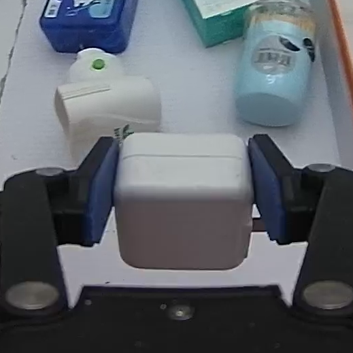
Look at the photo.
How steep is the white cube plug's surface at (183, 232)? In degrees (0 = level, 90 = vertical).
63°
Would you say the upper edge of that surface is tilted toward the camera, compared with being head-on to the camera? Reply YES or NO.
YES
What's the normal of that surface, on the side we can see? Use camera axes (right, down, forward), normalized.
x=-0.01, y=0.63, z=-0.78
